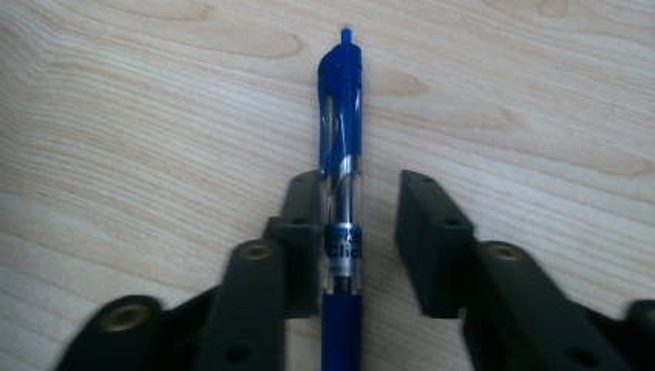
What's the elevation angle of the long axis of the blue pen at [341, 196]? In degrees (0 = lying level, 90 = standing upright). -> 1°
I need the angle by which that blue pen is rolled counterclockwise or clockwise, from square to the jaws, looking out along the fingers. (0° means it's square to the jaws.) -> 1° CCW
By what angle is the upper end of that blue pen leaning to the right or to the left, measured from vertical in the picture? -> 1° left
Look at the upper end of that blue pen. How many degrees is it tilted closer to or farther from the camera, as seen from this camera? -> 17° farther
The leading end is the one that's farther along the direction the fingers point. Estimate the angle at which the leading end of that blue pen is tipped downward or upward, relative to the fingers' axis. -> 56° up
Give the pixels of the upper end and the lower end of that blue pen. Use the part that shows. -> [336, 28] and [345, 370]
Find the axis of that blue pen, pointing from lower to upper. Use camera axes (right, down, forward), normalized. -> x=-0.01, y=-0.96, z=0.27
